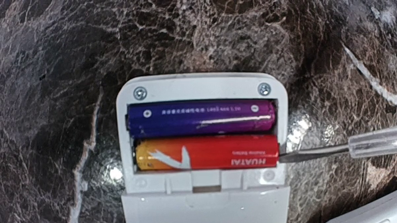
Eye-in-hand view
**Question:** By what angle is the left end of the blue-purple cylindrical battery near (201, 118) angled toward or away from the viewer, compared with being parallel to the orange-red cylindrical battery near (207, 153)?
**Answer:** 3° toward

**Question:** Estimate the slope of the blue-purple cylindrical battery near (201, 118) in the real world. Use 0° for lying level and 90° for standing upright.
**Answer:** 2°

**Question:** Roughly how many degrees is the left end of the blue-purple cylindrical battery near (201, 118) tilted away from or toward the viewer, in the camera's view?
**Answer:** 4° toward

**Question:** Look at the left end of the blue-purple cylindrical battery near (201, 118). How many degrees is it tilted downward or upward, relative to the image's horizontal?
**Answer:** 3° down

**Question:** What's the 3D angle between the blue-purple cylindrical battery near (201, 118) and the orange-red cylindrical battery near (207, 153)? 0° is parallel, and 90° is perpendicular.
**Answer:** 4°

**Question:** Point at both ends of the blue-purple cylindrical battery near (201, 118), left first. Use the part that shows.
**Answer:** (127, 123) and (275, 115)

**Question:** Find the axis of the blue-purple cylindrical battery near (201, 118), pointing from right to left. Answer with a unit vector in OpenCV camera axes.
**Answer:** (-1.00, 0.06, -0.05)

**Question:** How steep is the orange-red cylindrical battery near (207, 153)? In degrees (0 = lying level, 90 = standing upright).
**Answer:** 2°

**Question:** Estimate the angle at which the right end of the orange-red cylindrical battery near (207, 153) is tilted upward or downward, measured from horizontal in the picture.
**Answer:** 2° up

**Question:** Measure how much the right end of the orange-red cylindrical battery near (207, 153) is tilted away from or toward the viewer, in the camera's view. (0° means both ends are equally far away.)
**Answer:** 2° away

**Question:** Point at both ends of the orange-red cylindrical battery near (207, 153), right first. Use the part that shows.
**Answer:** (278, 150) and (135, 155)

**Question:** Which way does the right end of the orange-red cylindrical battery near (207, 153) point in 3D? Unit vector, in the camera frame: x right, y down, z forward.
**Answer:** (1.00, -0.03, -0.01)

